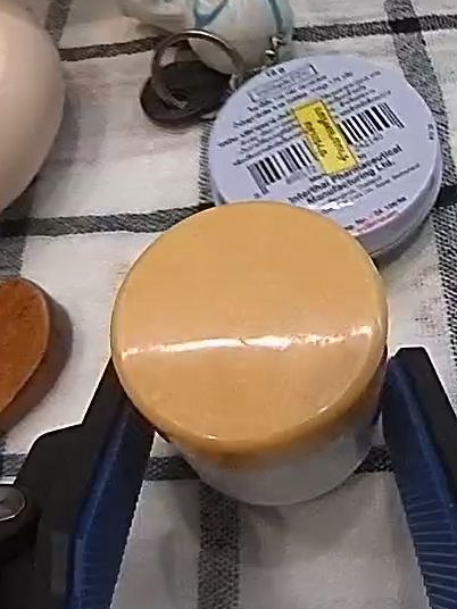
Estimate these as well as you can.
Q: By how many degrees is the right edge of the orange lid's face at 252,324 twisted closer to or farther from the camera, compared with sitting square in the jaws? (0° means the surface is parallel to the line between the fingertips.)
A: Closer by 7°
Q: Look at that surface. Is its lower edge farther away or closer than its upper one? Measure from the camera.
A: Closer
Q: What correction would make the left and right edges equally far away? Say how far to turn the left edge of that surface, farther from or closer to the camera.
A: Turn it closer to the camera by 8°
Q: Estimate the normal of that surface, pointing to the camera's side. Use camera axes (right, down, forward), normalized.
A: [-0.17, -0.38, -0.91]
